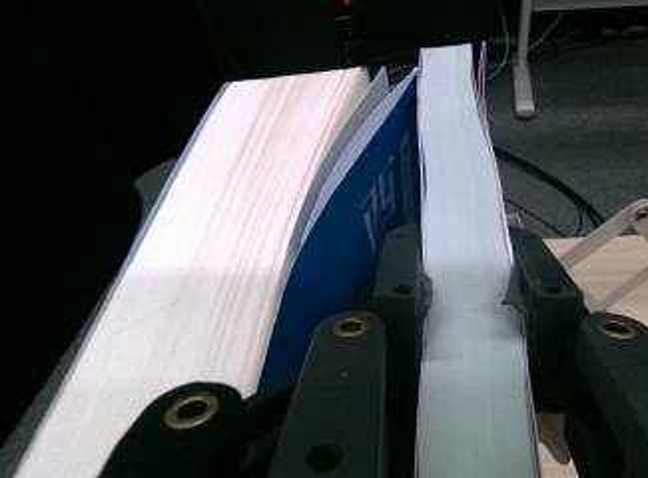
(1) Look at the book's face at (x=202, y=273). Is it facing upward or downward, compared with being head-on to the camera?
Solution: up
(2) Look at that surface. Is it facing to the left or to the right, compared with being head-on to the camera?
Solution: left
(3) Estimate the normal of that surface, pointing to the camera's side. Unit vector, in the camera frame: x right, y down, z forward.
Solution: [-0.23, -0.66, -0.71]
